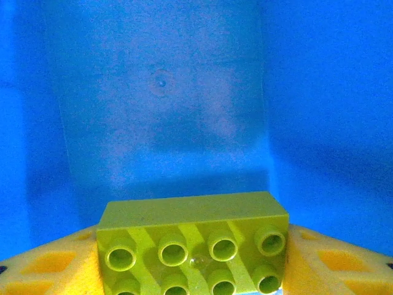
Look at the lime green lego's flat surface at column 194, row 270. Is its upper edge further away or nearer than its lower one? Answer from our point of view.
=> Nearer.
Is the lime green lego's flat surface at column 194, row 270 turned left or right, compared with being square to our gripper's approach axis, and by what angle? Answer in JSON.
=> {"direction": "right", "degrees": 5}
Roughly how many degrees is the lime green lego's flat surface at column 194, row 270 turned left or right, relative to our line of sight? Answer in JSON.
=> {"direction": "right", "degrees": 7}
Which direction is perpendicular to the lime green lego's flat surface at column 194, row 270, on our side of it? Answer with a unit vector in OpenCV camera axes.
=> (0.10, 0.18, -0.98)
